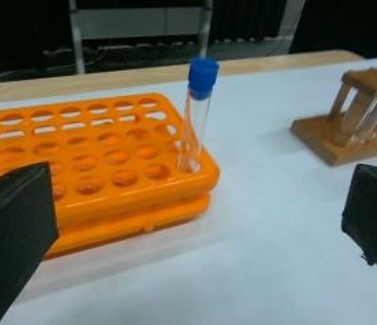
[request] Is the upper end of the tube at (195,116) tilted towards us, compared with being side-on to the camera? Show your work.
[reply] Ends: upper (205,57); lower (187,171)
Axis, lower to upper (right, down, forward): (0.12, -0.75, -0.65)
Result: Yes.
